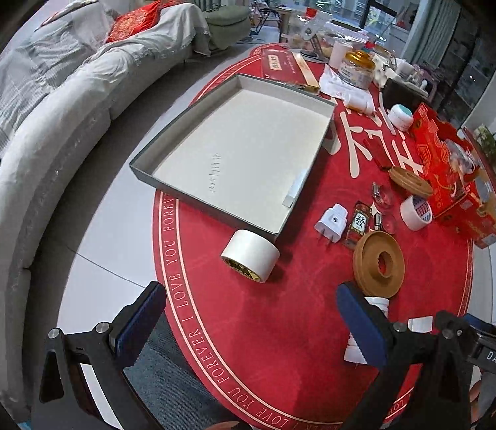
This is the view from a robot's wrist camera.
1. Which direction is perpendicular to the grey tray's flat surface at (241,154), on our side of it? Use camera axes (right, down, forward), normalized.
[0.03, -0.45, -0.89]
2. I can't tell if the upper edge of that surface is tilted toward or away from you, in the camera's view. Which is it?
away
